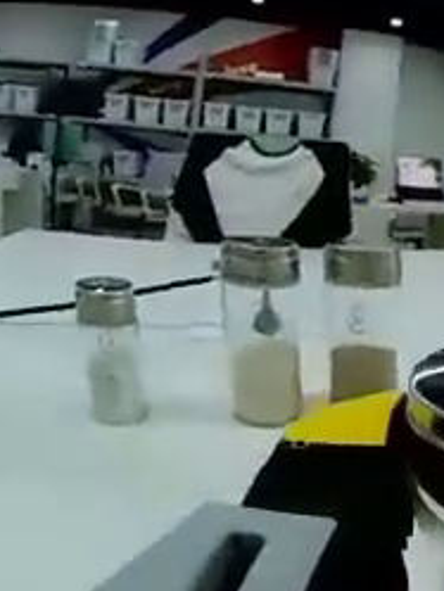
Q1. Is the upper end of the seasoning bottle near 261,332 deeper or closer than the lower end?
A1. closer

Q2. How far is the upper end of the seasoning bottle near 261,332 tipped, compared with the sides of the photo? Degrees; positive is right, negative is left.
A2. -4

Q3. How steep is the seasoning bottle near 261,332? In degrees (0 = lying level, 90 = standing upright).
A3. 89 degrees

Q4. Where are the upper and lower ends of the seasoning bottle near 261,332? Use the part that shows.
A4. 258,237 and 271,425

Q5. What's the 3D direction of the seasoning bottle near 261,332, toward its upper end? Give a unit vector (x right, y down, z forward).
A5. x=-0.03, y=-0.97, z=-0.23

